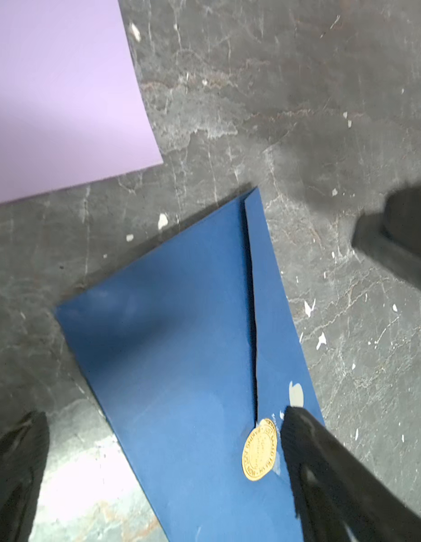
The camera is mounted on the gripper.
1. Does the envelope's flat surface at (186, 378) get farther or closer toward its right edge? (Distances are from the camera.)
farther
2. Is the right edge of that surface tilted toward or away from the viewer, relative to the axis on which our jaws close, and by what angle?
away from the viewer by 34 degrees
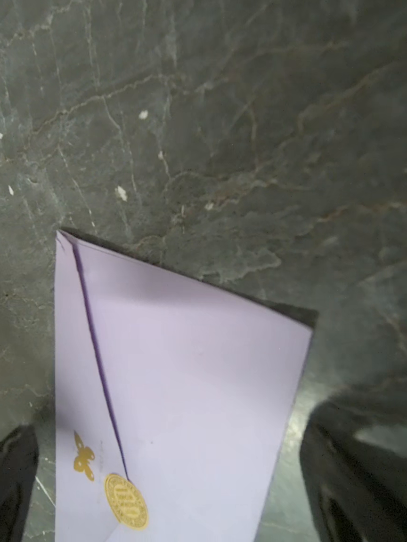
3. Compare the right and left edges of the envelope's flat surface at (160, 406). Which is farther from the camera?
the left edge
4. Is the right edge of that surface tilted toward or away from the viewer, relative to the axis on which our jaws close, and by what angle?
toward the viewer by 32 degrees
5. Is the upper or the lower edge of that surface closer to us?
the upper edge
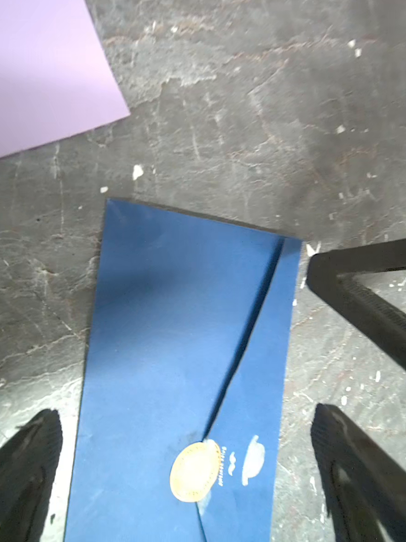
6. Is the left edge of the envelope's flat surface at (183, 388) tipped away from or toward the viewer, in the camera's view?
toward the viewer
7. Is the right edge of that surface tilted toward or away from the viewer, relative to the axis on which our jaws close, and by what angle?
away from the viewer by 27 degrees
